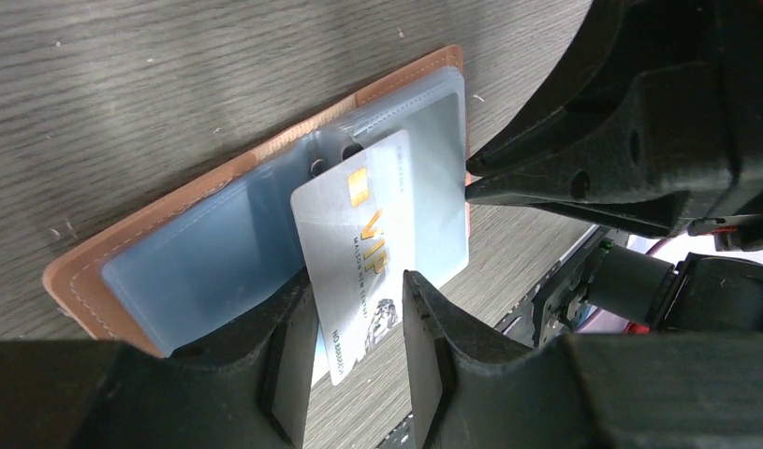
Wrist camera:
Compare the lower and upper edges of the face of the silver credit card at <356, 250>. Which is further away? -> the lower edge
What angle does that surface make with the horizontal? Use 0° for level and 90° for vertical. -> 3 degrees
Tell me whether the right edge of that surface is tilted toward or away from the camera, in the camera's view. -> away from the camera
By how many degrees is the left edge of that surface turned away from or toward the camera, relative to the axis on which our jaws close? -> 44 degrees toward the camera
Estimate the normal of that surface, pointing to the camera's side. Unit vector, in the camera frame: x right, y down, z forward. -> x=0.72, y=0.28, z=-0.64
